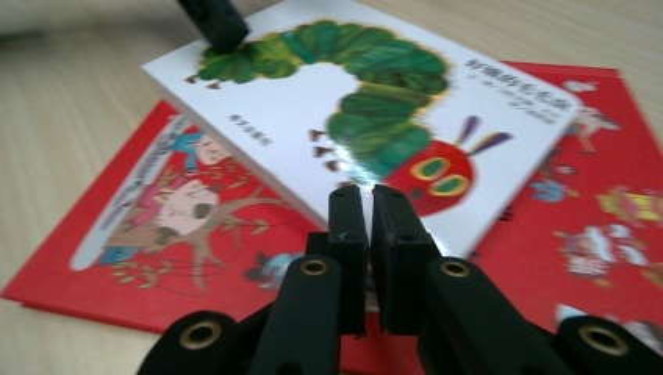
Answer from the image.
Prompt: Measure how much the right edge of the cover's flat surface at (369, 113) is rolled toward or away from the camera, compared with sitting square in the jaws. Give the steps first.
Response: Normal (right, down, forward): [-0.02, -0.58, -0.81]
Line between the fingertips: [1.00, 0.01, 0.01]
Result: toward by 2°

